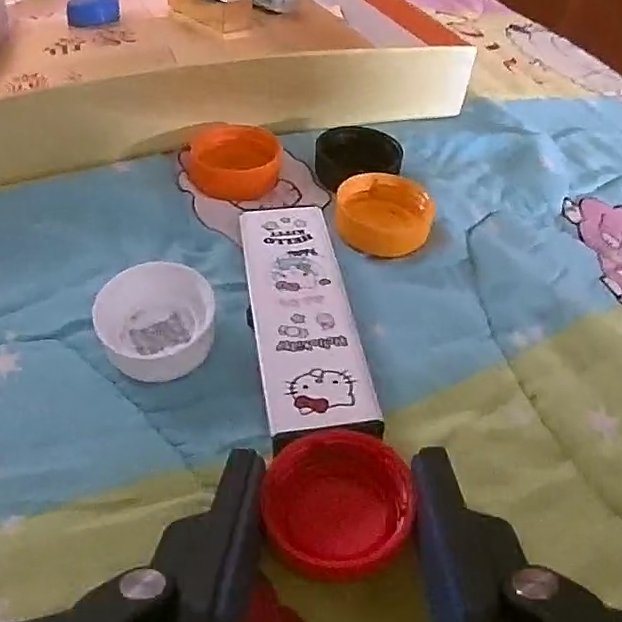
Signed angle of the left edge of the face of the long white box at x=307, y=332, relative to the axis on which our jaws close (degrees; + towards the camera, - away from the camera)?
3
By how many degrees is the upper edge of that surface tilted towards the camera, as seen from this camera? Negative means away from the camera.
-41
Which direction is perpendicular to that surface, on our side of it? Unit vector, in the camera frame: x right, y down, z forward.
[0.03, -0.68, -0.73]
